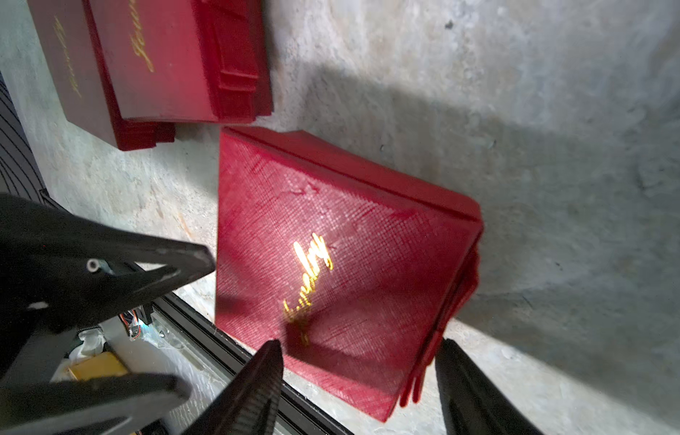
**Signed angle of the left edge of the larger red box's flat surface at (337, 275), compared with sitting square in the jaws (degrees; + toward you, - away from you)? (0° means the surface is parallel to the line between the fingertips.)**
-18

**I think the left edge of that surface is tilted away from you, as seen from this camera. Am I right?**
Yes

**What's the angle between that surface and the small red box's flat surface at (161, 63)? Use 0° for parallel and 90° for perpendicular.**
10 deg

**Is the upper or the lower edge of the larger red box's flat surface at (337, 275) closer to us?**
Upper

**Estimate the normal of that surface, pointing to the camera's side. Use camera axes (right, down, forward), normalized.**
(-0.37, 0.29, -0.88)

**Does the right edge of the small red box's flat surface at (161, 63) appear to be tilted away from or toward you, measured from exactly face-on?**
Toward

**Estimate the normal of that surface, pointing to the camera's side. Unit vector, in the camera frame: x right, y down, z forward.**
(-0.52, 0.28, -0.80)

